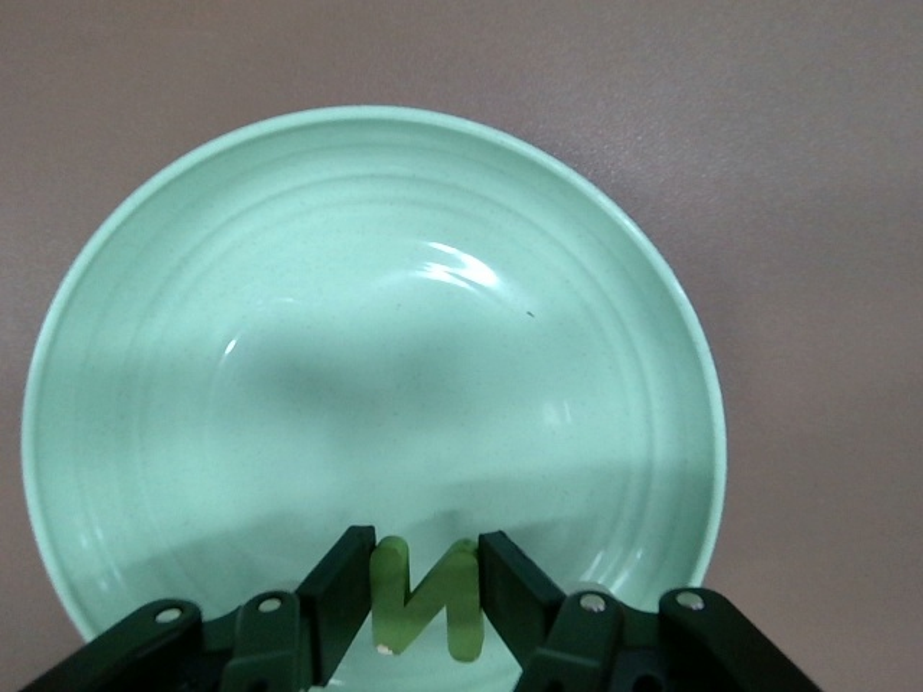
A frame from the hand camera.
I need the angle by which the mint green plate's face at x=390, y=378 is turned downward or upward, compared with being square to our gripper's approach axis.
0 degrees.
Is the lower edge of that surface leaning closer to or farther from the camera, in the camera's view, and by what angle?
Farther by 10 degrees.
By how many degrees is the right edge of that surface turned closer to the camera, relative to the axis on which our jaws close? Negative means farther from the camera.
1
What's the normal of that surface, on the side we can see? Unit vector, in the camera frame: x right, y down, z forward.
[-0.02, 0.12, -0.99]
